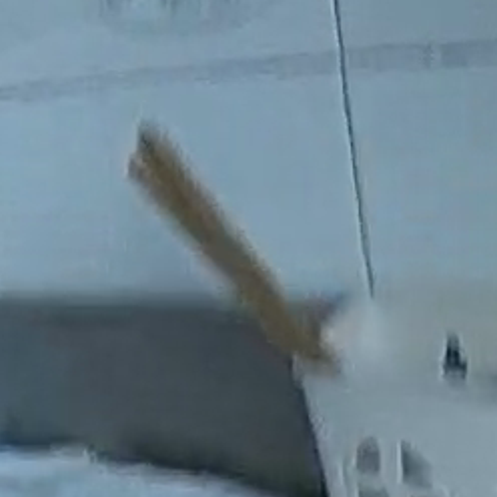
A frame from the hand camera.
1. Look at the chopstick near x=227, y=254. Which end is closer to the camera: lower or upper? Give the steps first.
Ends: upper x=131, y=136; lower x=324, y=371
Axis, lower to upper (right, down, forward): (-0.61, -0.74, -0.30)
Result: the upper end
